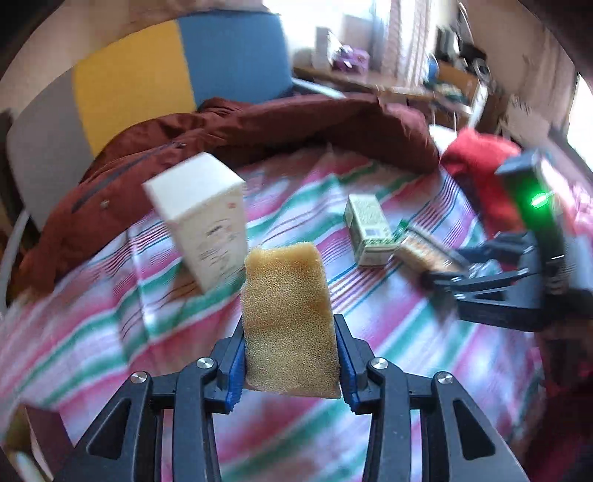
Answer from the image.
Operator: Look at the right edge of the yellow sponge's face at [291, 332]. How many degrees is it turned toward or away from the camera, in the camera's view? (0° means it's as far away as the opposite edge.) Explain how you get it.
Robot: Normal (right, down, forward): [-0.10, -0.39, -0.92]
Result: toward the camera by 7°
